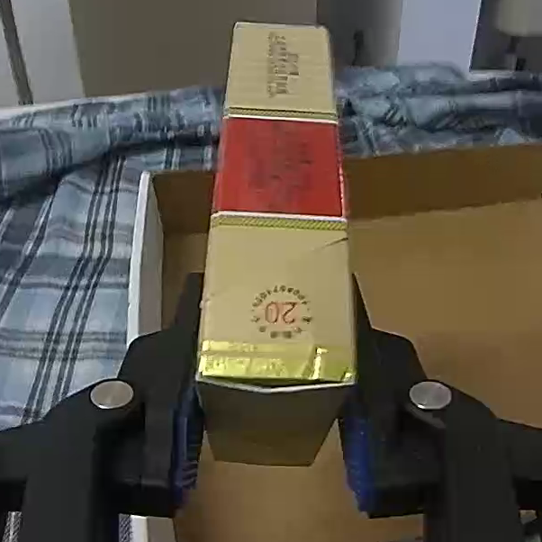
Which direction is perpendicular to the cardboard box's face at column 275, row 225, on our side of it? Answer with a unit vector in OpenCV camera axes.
(0.02, -0.52, -0.85)
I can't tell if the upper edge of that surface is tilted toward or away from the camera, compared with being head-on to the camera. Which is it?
away from the camera
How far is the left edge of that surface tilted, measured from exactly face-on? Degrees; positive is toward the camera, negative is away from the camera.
2
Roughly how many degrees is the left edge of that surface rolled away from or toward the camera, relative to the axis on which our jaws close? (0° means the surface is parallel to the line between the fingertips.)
0 deg
